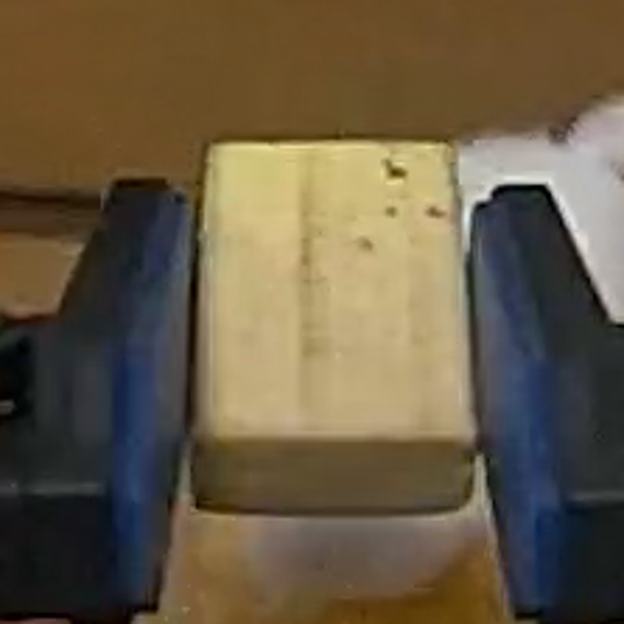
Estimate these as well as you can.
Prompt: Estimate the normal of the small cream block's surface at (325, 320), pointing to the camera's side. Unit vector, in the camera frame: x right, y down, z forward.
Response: (0.03, -0.64, -0.77)

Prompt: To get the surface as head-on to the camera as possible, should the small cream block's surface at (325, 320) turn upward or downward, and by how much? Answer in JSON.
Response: {"turn": "down", "degrees": 40}

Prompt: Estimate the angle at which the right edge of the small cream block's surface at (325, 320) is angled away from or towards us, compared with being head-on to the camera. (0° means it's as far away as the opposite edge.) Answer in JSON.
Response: {"direction": "away", "degrees": 3}

